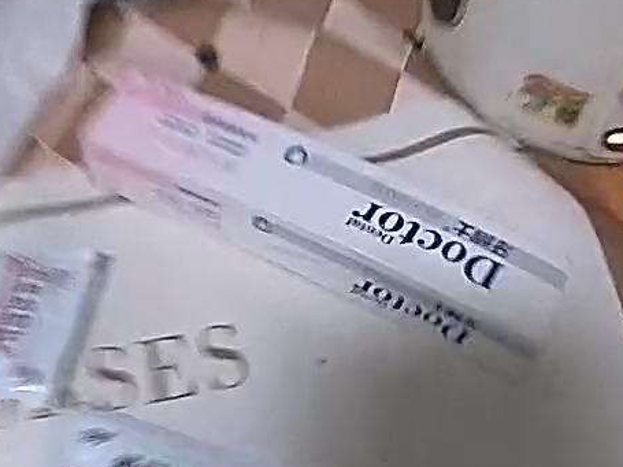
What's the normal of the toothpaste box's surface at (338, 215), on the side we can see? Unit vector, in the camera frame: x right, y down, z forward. x=0.08, y=-0.45, z=-0.89
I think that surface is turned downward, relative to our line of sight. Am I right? No.
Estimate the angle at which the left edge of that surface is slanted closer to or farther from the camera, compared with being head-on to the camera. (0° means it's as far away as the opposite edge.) 7 deg closer to the camera.
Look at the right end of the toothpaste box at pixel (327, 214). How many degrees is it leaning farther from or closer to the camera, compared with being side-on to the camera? 7 deg closer to the camera.
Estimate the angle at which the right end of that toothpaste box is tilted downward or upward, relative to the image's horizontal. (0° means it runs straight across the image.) 24 deg downward.
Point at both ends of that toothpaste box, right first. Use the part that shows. (556, 326) and (90, 117)
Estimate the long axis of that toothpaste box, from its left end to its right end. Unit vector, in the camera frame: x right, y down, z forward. x=0.91, y=0.40, z=-0.13
